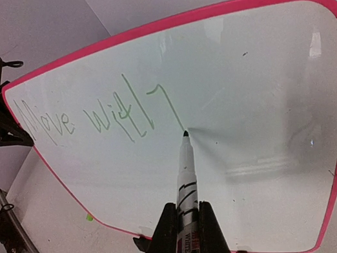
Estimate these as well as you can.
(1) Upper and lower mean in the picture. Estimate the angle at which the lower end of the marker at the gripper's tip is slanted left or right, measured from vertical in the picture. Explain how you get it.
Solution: Ends: lower <189, 252>; upper <186, 131>
Result: Right by 2°.
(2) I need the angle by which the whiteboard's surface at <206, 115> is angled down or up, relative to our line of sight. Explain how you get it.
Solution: Normal (right, down, forward): [-0.38, 0.61, -0.70]
Result: Down by 37°.
